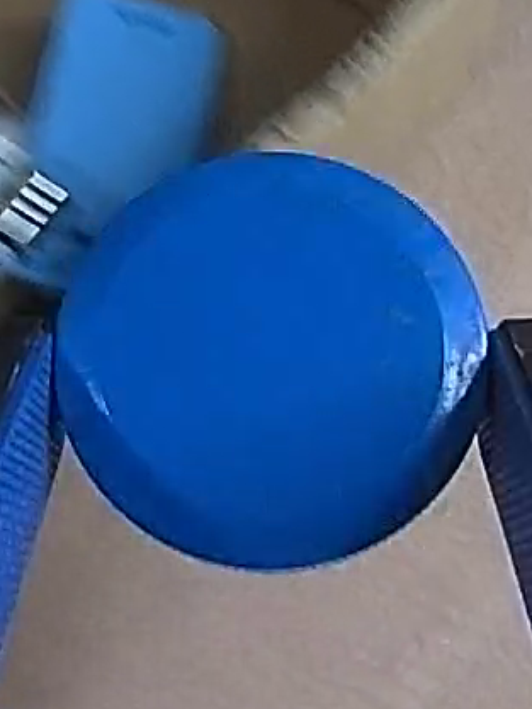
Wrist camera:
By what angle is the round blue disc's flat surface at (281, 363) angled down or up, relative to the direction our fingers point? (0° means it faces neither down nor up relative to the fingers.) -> 40 degrees up
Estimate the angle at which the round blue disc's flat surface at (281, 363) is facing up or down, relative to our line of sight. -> 10 degrees up
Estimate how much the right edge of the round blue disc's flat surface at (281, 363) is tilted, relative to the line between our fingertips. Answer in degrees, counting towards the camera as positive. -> 2
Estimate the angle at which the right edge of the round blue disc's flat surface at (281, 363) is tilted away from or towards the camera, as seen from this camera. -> 1 degree towards
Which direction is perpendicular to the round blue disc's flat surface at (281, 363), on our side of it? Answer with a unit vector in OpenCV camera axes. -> x=-0.03, y=-0.18, z=-0.98
